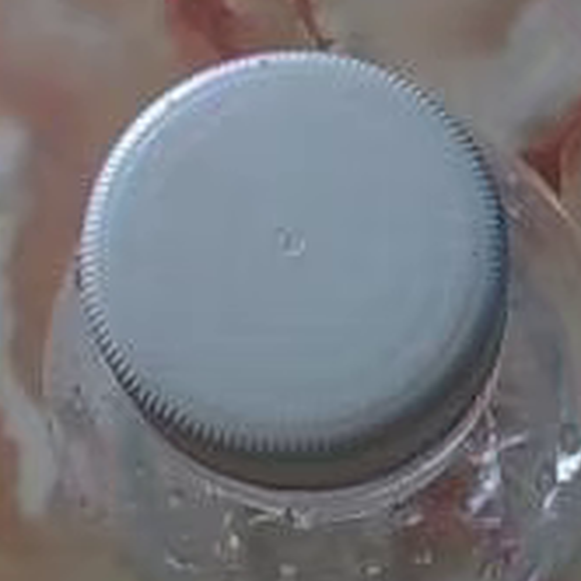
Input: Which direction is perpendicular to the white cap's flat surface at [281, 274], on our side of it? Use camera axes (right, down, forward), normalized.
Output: x=-0.11, y=-0.31, z=-0.94
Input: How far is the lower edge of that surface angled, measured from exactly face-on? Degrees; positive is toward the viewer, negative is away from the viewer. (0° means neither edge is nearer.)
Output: 19
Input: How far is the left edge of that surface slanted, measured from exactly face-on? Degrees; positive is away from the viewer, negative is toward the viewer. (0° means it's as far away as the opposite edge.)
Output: 7
